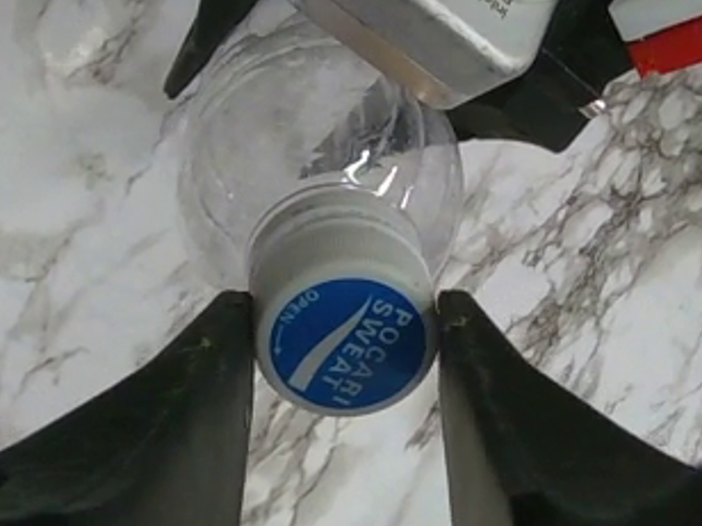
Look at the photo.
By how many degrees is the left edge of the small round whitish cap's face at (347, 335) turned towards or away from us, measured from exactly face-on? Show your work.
Normal (right, down, forward): x=0.05, y=0.52, z=-0.85
Result: towards by 3 deg

